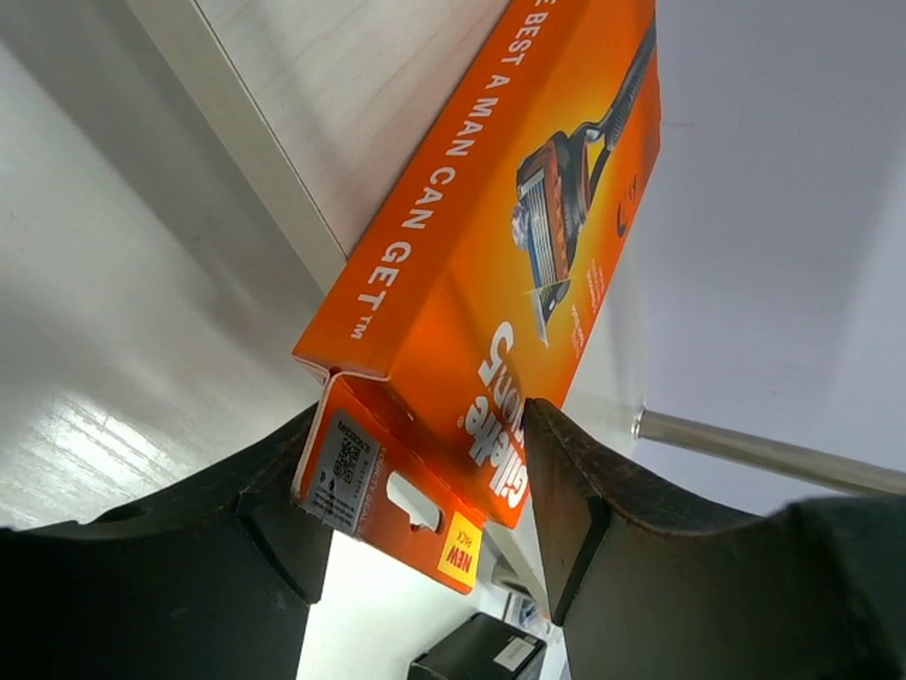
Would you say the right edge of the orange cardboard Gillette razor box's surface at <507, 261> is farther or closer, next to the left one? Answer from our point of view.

farther

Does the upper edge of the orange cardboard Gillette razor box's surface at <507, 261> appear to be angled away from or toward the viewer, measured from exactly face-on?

toward

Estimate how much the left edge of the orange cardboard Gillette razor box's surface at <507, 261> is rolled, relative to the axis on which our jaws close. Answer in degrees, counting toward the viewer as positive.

57

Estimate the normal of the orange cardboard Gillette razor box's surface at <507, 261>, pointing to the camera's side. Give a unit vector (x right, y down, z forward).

(0.84, 0.16, -0.52)

